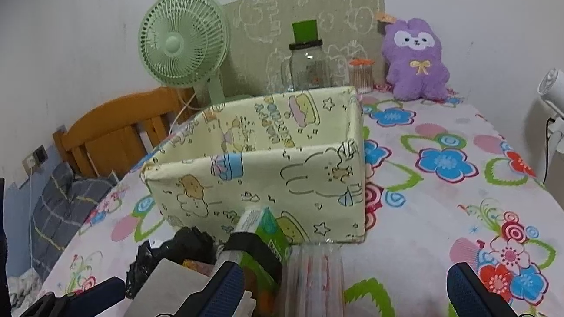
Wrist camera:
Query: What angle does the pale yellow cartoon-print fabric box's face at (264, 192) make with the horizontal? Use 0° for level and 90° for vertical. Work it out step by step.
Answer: Normal (right, down, forward): [-0.22, 0.49, -0.84]
Up: [-0.22, -0.86, -0.46]
Result: 89°
